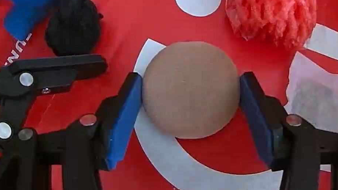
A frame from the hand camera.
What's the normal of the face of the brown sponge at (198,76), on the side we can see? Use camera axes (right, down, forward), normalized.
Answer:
(-0.13, -0.19, -0.97)
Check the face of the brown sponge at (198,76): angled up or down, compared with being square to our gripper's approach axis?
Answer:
up
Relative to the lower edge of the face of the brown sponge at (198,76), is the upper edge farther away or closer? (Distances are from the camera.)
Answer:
farther away
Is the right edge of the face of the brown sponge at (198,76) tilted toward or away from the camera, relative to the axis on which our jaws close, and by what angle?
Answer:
3° toward
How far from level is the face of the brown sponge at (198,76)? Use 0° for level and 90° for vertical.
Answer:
3°
